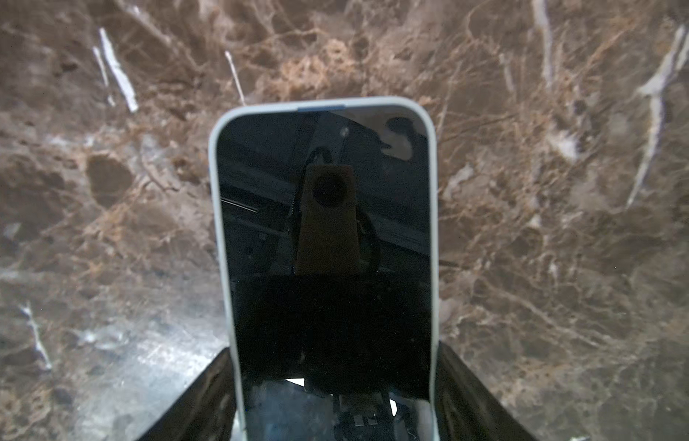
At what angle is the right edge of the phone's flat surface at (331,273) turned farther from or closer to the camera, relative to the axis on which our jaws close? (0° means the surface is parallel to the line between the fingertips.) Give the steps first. Normal (right, down, forward): x=0.07, y=0.08, z=-0.99
Line between the fingertips: x=1.00, y=0.00, z=0.04
Result: Farther by 2 degrees.
